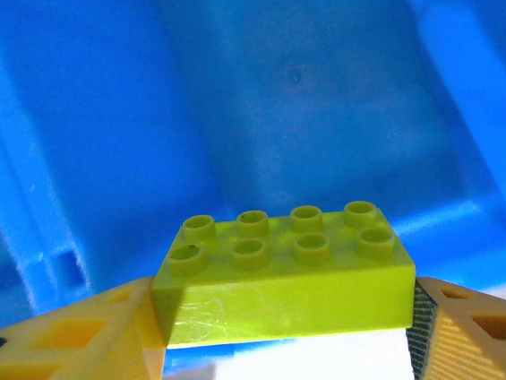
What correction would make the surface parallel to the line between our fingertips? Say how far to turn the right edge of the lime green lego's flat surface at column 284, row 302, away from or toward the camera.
Turn it 2 degrees toward the camera

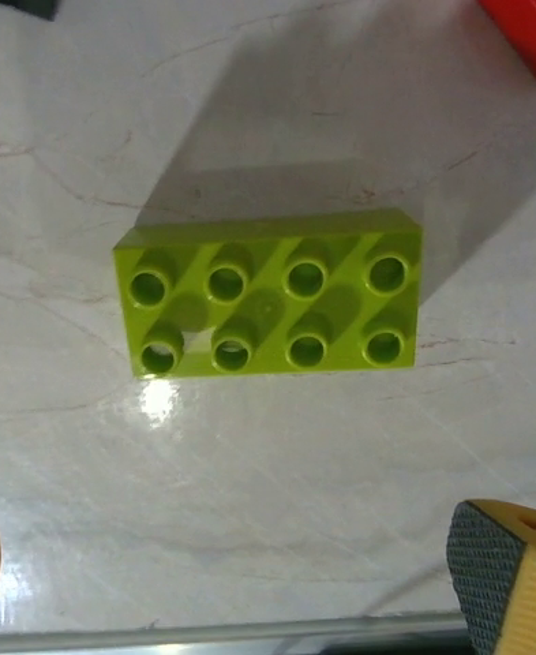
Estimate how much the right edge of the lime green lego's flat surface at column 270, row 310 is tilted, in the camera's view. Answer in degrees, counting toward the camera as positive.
-1

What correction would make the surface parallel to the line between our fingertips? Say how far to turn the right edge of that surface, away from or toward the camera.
Turn it 4 degrees away from the camera

